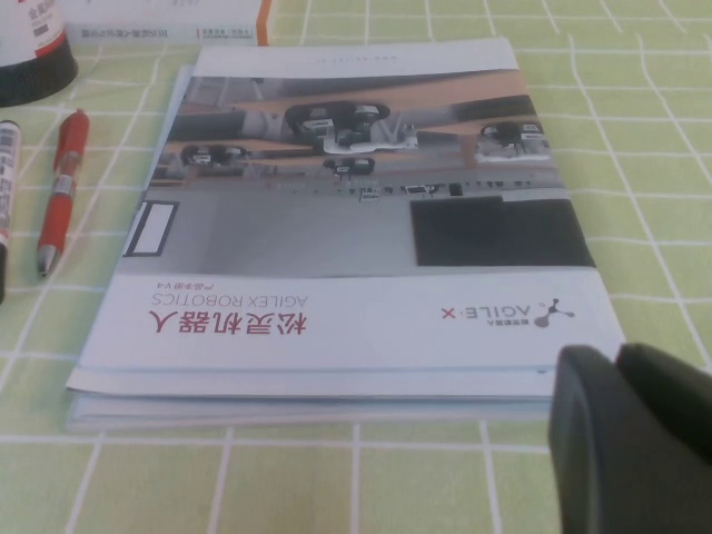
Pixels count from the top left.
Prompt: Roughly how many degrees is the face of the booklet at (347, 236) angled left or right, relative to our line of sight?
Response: 0 degrees

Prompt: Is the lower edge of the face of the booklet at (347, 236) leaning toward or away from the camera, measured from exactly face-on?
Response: toward

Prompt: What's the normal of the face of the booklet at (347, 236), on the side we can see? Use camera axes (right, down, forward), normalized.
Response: x=0.00, y=-0.73, z=-0.68

